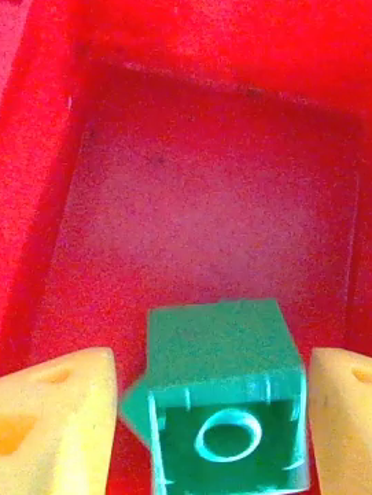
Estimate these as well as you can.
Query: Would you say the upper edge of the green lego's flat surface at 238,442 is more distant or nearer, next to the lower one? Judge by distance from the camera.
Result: Nearer.
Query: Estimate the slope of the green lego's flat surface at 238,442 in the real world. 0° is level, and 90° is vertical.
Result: 20 deg.
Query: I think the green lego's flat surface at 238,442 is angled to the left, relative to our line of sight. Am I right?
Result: No.
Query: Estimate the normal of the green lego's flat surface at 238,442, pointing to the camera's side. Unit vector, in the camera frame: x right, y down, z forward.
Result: (0.08, 0.20, -0.98)
